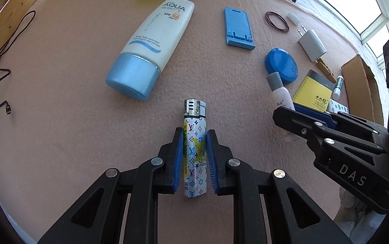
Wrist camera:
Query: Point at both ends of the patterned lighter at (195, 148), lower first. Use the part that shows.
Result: (196, 197) and (194, 99)
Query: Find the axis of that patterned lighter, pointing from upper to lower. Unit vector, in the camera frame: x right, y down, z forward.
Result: [0.02, 1.00, -0.09]
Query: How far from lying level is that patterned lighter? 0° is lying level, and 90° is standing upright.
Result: 5 degrees
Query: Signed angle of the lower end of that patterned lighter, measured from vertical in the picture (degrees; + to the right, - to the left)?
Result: 1
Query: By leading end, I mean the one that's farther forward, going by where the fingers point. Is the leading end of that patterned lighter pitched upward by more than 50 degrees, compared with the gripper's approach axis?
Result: yes
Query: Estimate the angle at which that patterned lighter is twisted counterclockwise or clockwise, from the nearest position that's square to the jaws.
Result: 1 degree CCW
